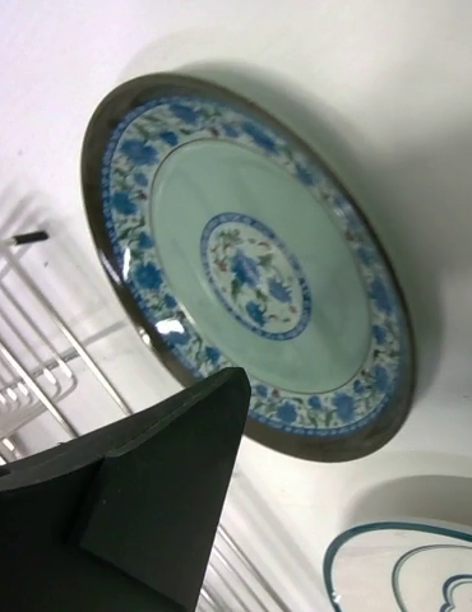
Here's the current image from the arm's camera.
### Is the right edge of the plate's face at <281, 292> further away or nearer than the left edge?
nearer

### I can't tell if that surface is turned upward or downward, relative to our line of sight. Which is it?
down

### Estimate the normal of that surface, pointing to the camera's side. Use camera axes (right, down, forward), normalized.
x=-0.66, y=0.43, z=-0.61

